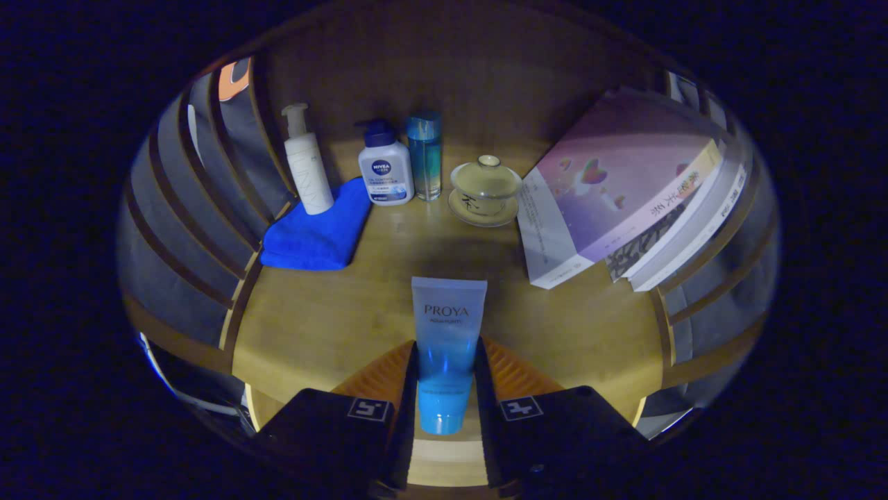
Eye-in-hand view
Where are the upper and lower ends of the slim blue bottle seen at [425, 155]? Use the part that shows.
[424, 111] and [427, 201]
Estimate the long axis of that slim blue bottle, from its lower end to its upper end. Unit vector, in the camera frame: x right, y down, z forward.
x=0.02, y=-0.52, z=-0.85
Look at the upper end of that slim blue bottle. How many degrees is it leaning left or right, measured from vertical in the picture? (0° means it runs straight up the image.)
2° left
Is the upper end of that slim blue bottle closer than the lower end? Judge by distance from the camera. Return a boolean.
true
